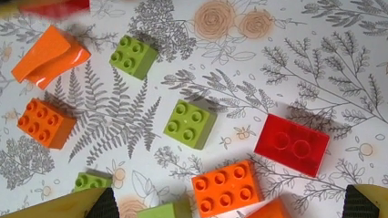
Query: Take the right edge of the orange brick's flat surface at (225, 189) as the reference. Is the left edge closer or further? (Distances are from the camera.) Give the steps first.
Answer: Normal (right, down, forward): (-0.37, -0.18, -0.91)
Result: further
